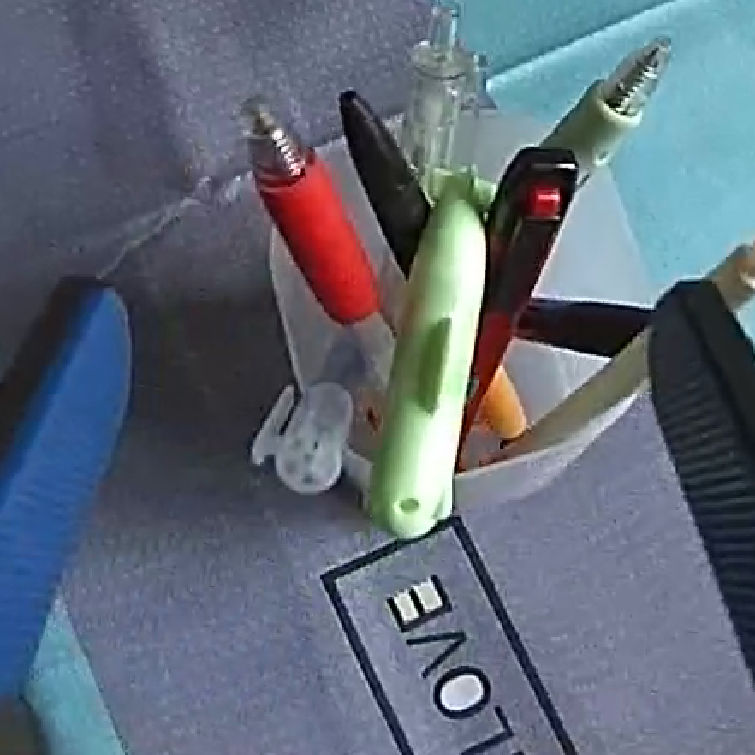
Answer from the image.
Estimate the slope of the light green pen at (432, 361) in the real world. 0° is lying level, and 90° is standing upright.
0°

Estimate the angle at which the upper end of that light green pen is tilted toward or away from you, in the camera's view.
away from me by 15°

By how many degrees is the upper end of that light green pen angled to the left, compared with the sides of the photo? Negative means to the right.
-9

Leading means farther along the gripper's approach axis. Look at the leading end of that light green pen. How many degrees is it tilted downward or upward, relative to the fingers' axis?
upward by 43°

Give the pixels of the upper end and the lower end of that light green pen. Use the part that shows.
(460, 182) and (404, 538)

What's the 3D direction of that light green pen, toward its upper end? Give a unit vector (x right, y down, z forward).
x=0.17, y=-0.96, z=0.22

